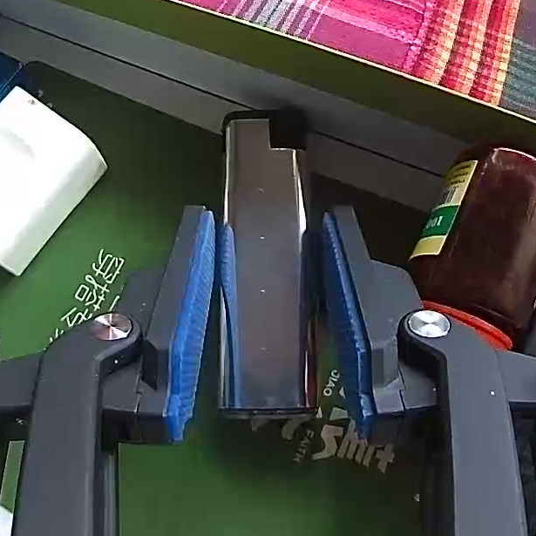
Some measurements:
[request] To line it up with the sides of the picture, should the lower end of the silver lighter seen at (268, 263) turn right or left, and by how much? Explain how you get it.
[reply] Ends: lower (269, 416); upper (266, 108)
Result: Turn it 1 degree left
